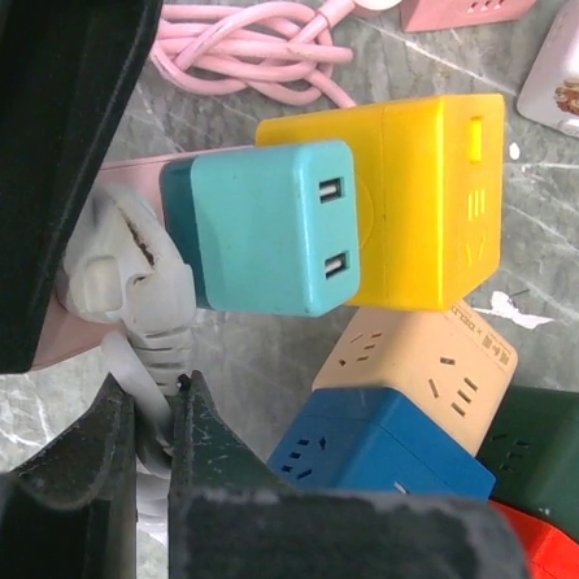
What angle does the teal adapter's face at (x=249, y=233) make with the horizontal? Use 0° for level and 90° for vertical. 39°
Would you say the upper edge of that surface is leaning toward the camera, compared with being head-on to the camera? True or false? True
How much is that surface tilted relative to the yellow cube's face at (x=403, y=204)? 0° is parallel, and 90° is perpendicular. 1°
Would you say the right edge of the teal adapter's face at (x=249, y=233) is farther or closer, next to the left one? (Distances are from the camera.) Closer
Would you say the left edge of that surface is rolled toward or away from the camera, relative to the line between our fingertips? Away from the camera
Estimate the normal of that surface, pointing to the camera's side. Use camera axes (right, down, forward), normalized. x=-0.52, y=0.24, z=-0.82
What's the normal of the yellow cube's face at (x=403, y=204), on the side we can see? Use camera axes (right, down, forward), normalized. x=-0.50, y=0.23, z=-0.83
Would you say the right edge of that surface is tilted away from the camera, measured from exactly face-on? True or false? False
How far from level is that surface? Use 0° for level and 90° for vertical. 38°
